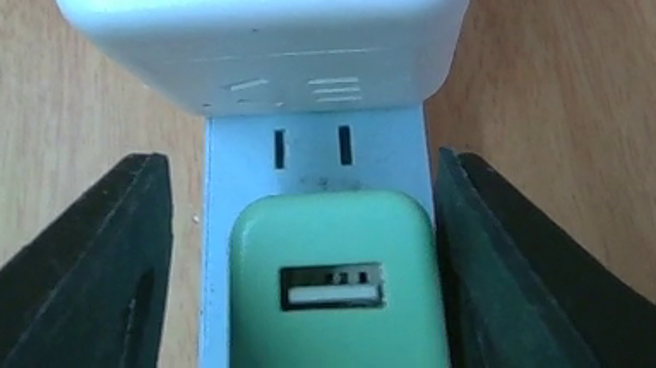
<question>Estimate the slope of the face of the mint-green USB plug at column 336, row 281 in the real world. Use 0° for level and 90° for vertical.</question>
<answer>3°</answer>
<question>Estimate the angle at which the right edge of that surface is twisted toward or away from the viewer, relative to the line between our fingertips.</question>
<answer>6° toward</answer>
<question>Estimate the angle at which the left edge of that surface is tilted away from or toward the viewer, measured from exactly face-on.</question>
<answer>4° away</answer>
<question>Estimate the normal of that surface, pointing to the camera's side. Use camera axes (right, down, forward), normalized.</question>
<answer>x=-0.07, y=-0.08, z=-0.99</answer>
